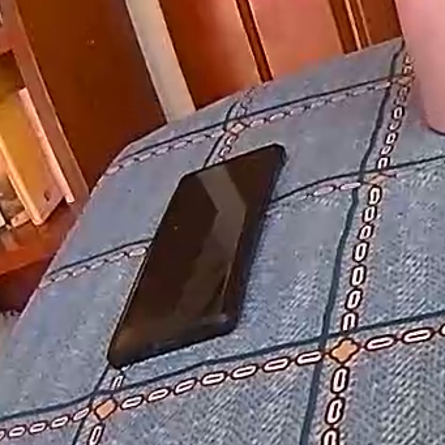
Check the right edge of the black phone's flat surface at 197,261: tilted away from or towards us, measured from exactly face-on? Towards us.
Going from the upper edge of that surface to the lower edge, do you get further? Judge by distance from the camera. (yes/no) No.
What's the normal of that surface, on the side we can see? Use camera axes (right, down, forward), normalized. (-0.42, -0.80, -0.43)
